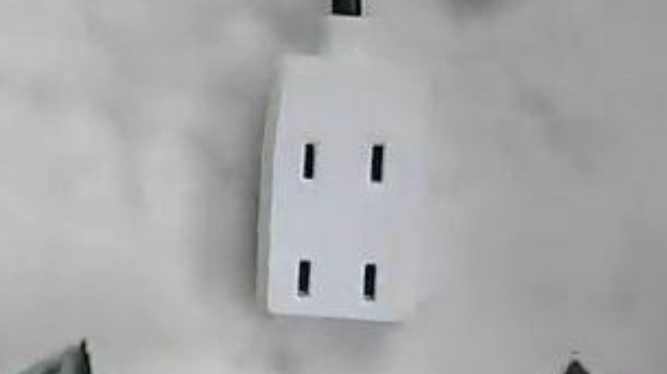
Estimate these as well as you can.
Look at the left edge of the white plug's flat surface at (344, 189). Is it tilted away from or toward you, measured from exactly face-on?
Toward.
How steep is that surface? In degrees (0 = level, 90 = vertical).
5°.
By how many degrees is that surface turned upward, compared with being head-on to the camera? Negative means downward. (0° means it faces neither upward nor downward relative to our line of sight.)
-9
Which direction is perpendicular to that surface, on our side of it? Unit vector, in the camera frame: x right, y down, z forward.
(0.13, 0.16, -0.98)
